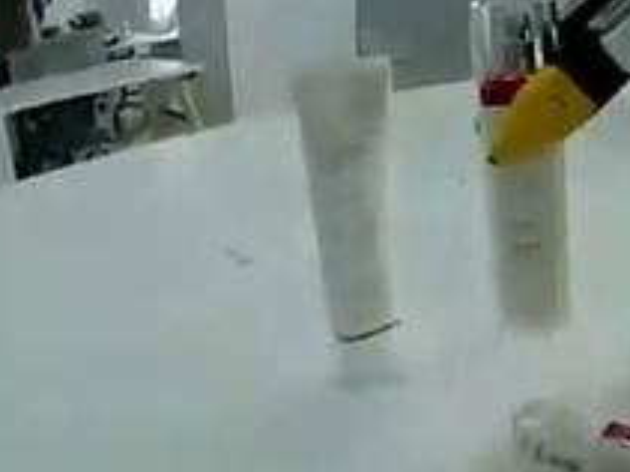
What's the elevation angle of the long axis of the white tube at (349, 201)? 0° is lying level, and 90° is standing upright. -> 87°.
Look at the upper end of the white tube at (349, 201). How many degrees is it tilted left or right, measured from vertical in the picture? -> Left by 5°.
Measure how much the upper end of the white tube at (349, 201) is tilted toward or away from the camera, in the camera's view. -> Toward by 17°.
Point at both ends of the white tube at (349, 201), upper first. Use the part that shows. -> (337, 61) and (364, 341)
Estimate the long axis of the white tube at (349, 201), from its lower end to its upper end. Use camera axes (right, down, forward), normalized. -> x=-0.12, y=-0.94, z=-0.32
